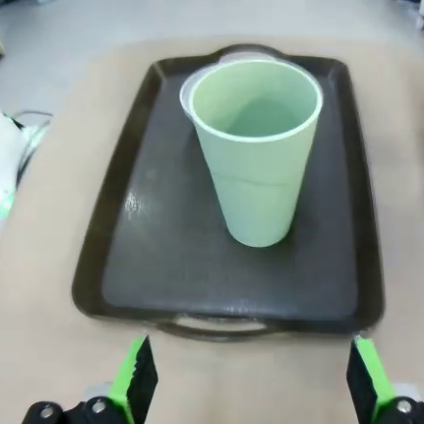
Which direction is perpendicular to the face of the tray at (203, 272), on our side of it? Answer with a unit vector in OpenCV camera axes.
x=-0.15, y=-0.53, z=-0.83
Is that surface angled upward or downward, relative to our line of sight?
up
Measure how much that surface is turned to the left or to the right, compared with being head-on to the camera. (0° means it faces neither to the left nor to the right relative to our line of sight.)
left by 11°
